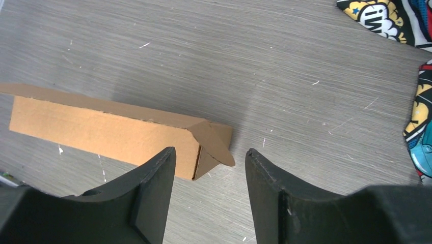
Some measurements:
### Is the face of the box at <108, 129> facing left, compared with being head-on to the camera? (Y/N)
Y

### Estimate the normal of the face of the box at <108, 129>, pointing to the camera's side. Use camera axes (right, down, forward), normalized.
[-0.21, -0.01, -0.98]

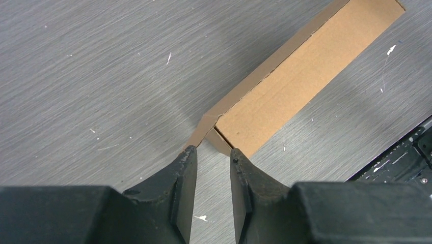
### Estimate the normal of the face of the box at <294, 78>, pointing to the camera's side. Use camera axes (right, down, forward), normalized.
[0.14, -0.05, -0.99]

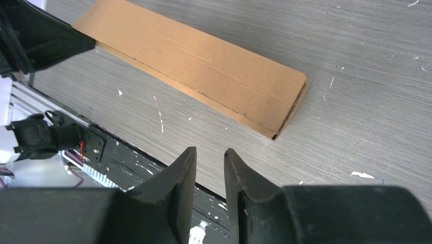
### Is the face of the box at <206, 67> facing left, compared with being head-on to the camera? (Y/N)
Y

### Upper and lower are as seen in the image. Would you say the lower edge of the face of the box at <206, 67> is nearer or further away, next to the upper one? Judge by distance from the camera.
Nearer.

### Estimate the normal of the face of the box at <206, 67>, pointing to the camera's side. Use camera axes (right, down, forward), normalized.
[-0.22, -0.23, -0.95]

